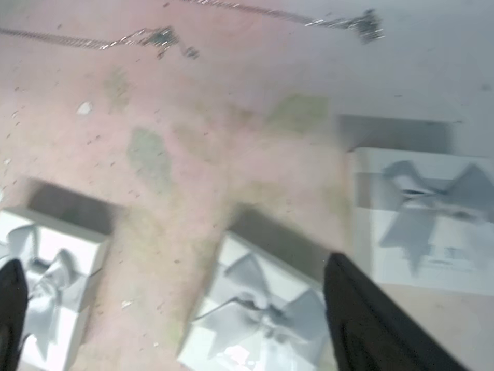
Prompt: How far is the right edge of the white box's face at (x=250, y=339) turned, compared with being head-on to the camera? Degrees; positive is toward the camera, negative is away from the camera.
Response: -4

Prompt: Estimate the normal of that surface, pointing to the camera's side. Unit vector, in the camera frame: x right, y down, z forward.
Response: [0.08, 0.03, -1.00]

